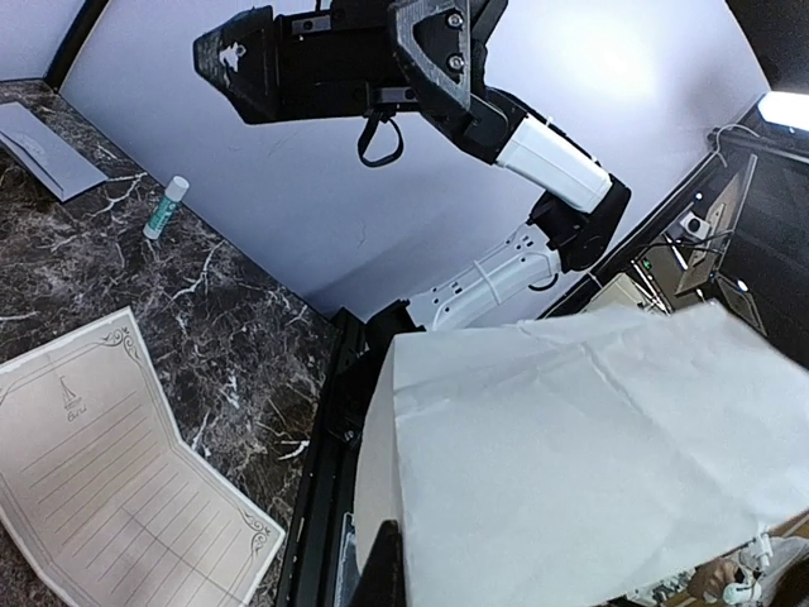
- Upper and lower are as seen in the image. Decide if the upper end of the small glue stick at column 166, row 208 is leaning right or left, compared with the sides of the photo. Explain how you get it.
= Ends: upper column 184, row 178; lower column 149, row 238
Result: right
